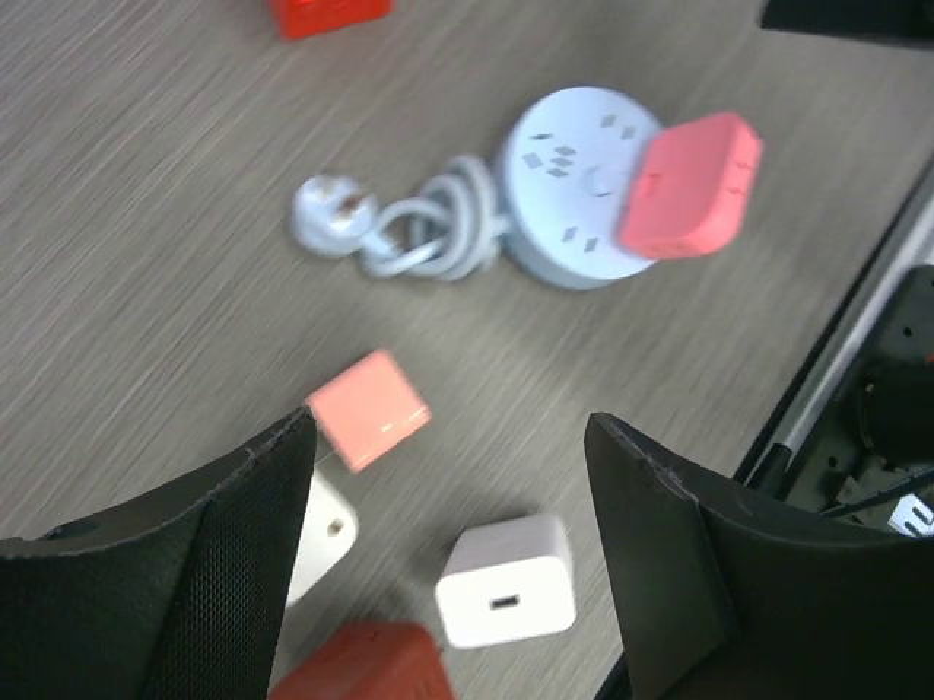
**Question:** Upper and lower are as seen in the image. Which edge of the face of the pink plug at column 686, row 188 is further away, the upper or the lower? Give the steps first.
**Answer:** Normal (right, down, forward): x=-0.78, y=-0.36, z=-0.51
Result: The upper edge.

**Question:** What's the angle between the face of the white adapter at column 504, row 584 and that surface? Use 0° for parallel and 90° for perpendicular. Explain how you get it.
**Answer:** Normal (right, down, forward): x=-0.16, y=0.05, z=-0.99
Other normal: x=-0.78, y=-0.36, z=-0.51
Result: 52 deg.

